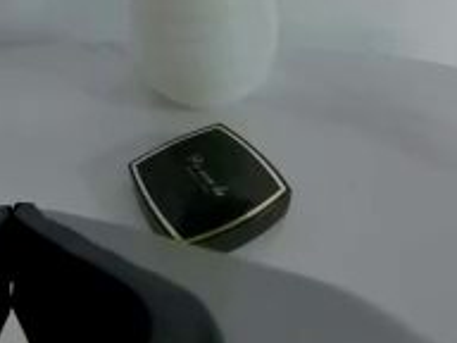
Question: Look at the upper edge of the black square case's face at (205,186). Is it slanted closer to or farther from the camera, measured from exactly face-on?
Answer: farther from the camera

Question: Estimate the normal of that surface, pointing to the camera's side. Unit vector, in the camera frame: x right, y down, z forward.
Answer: [0.01, -0.64, -0.77]

